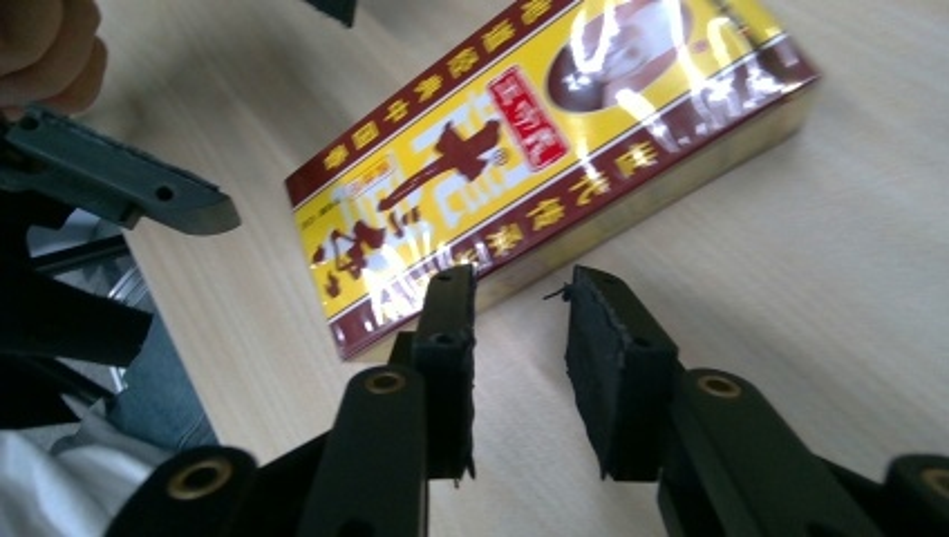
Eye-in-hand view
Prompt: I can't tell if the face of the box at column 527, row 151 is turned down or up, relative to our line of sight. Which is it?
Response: Up

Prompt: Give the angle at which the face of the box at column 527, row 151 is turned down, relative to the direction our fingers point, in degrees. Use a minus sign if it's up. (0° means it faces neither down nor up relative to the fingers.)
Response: -29

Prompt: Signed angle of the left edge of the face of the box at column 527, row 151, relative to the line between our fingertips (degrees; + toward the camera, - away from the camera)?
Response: -25

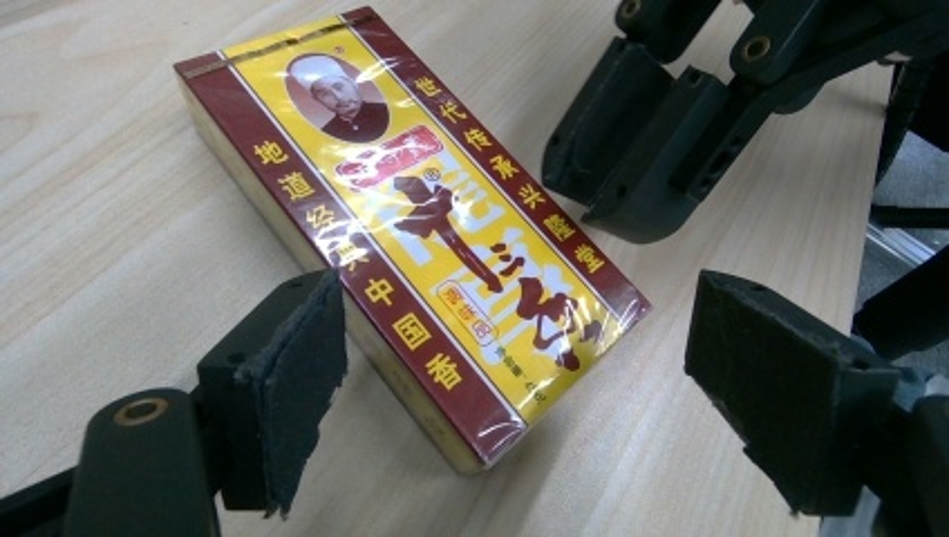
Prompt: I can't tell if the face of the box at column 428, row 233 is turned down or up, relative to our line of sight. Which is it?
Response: Up

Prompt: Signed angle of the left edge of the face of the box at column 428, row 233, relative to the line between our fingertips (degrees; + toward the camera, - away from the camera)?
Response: 12

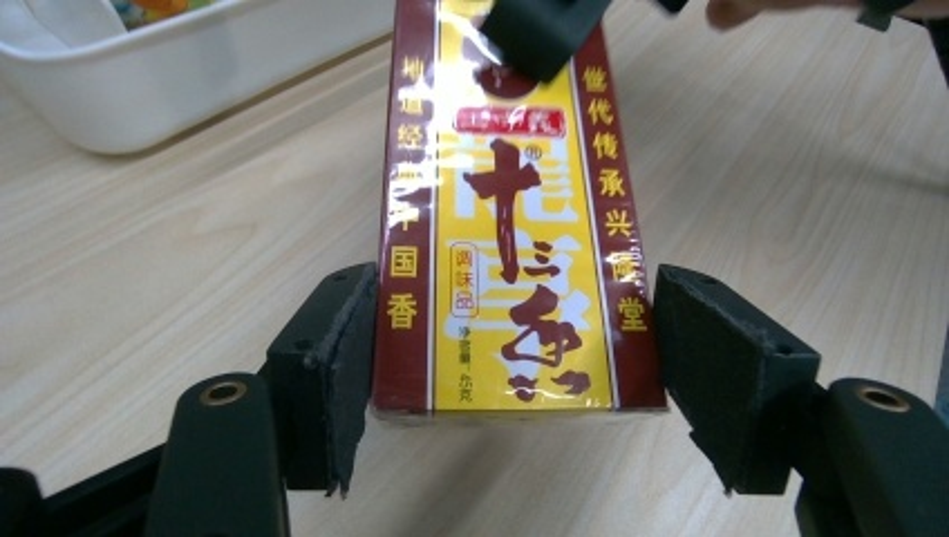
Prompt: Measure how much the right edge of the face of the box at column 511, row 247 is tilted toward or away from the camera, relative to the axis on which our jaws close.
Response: 6° away

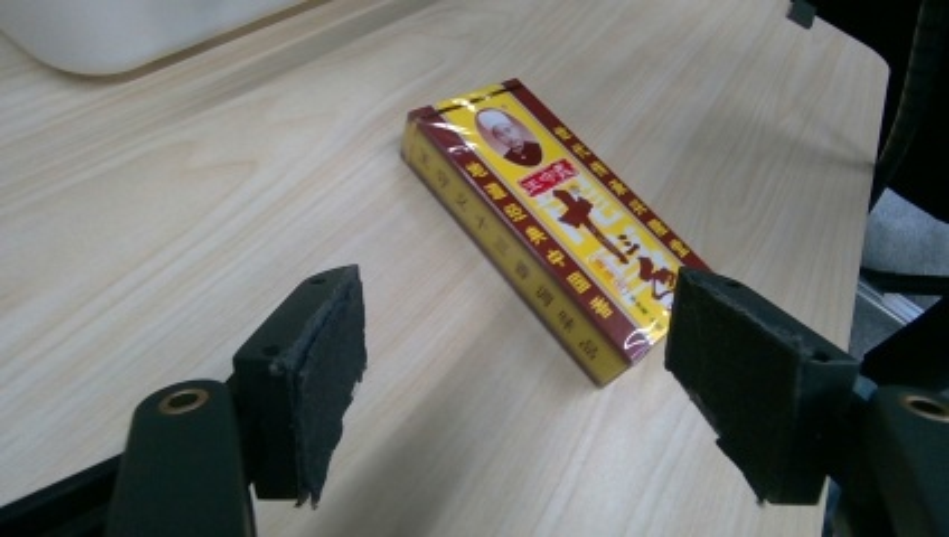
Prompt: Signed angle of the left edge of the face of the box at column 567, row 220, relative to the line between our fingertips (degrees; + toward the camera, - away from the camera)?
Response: 14

